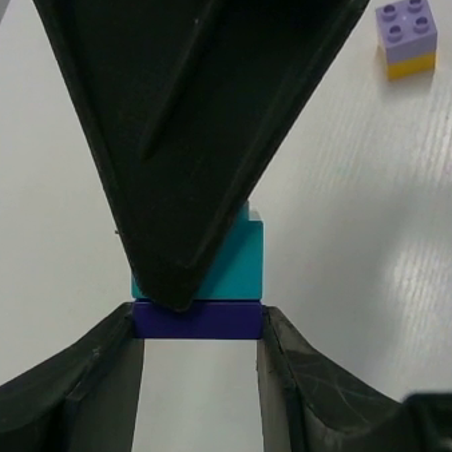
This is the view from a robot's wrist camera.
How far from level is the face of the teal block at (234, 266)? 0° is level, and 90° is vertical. 24 deg
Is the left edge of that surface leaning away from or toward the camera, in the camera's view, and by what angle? 1 deg away
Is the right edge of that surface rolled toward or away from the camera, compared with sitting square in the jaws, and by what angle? 3 deg toward
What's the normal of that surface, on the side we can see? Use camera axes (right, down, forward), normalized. [-0.04, -0.01, -1.00]
